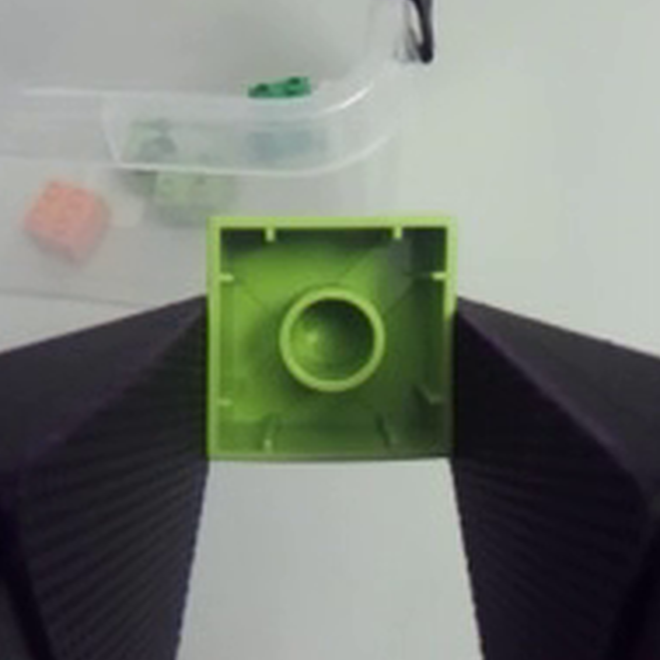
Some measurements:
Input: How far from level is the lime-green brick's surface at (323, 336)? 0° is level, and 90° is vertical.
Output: 26 degrees.
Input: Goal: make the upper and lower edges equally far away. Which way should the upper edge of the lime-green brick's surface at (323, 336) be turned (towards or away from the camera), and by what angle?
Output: Turn it away from the camera by 1 degree.
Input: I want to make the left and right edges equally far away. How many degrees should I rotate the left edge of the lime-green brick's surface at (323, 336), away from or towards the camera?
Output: Turn it away from the camera by 2 degrees.
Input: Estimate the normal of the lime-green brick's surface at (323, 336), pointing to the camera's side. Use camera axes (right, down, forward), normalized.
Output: [0.04, 0.01, -1.00]
